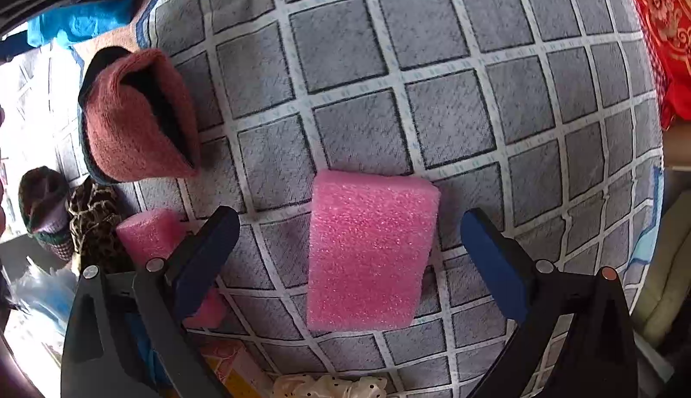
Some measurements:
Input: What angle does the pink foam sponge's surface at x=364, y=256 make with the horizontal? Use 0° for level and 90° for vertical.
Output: 5 deg
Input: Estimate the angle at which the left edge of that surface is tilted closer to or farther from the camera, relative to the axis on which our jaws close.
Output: 3 deg farther
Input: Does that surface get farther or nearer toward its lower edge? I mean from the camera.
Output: farther
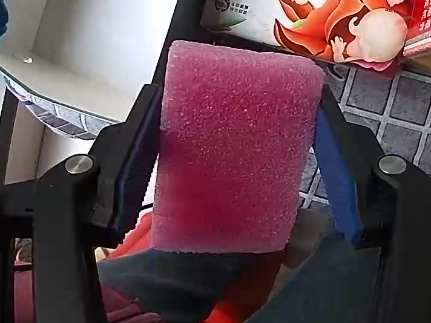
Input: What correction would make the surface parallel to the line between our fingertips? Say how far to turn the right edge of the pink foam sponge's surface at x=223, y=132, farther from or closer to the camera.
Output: turn it 4 deg closer to the camera
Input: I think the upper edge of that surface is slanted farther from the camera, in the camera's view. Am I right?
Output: no
